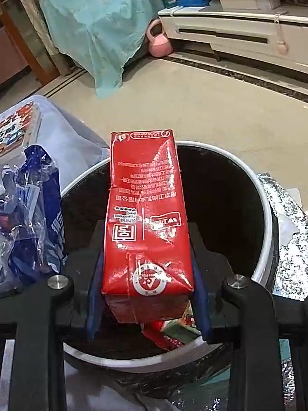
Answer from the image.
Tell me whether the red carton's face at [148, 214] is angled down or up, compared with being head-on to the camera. Up
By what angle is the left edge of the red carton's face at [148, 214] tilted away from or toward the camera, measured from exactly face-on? 5 deg away from the camera
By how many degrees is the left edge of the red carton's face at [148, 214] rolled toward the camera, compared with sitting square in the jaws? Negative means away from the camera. -5
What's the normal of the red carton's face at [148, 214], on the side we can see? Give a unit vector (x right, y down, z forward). x=-0.05, y=-0.55, z=-0.84
